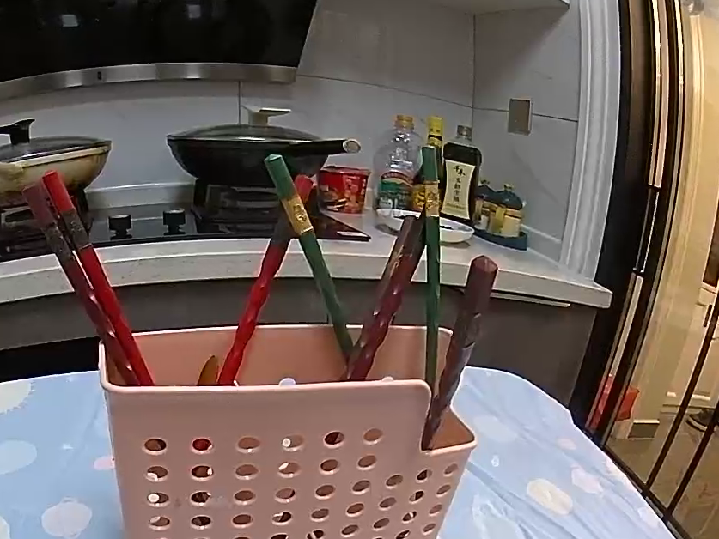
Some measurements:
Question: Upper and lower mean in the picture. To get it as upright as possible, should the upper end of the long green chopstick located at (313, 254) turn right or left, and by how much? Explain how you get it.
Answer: Ends: upper (270, 155); lower (351, 357)
Axis, lower to upper (right, down, forward): x=-0.27, y=-0.88, z=-0.39
Up: x=0.14, y=-0.96, z=-0.24
Result: Turn it 24 degrees right

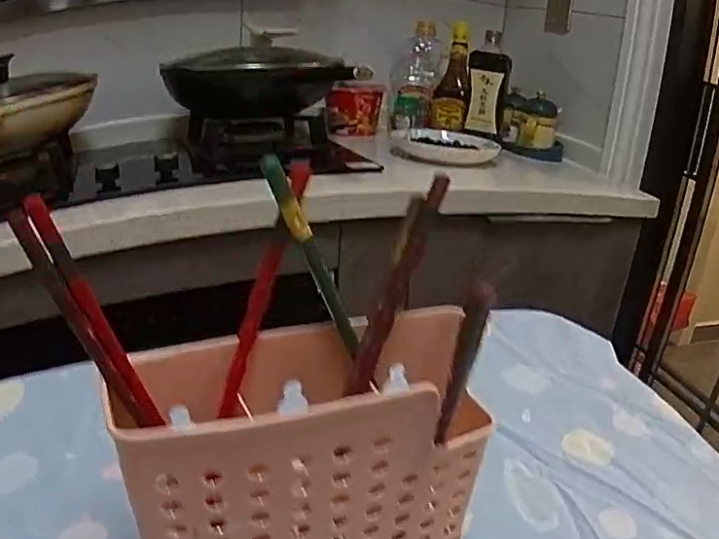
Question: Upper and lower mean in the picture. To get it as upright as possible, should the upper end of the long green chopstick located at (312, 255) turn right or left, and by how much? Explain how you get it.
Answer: Ends: upper (265, 154); lower (357, 357)
Axis, lower to upper (right, down, forward): x=-0.32, y=-0.81, z=-0.49
Up: x=0.07, y=-0.92, z=-0.38
Result: Turn it 23 degrees right

